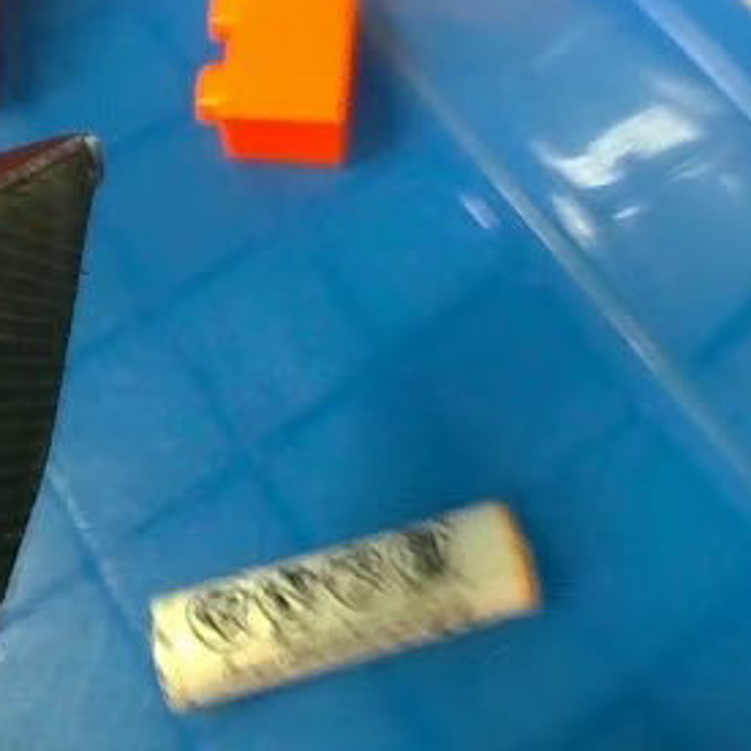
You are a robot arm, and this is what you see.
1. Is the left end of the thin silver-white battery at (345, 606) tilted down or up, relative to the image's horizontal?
Down.
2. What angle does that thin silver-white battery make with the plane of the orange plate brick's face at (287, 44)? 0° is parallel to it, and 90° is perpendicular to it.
3 degrees.
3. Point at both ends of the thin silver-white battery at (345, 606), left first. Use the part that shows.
(155, 661) and (529, 551)
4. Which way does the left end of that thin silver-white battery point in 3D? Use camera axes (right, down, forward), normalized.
[-0.96, 0.26, -0.08]
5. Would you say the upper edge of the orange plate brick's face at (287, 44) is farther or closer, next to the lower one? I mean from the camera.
Farther.
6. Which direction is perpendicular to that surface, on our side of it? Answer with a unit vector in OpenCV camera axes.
[0.09, -0.19, -0.98]
